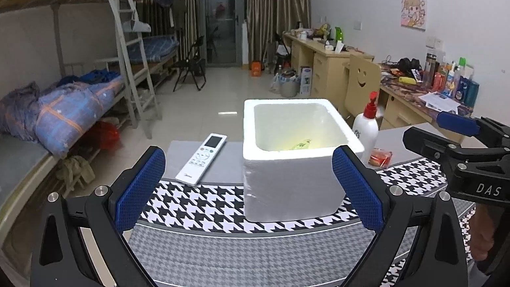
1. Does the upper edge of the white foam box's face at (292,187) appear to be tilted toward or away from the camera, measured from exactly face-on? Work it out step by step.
Normal (right, down, forward): (0.03, 0.60, -0.80)
Result: toward
